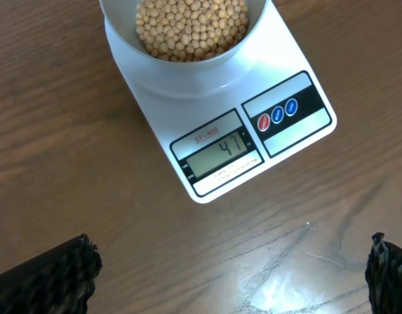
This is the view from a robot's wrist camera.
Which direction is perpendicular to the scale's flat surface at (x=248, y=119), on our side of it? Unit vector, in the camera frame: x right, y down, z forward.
[-0.04, 0.00, -1.00]
